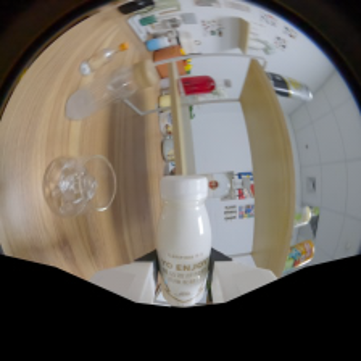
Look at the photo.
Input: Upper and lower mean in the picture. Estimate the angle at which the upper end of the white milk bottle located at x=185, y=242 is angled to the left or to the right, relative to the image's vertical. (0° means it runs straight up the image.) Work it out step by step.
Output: Ends: upper x=185, y=176; lower x=184, y=305
Result: 1 degree right
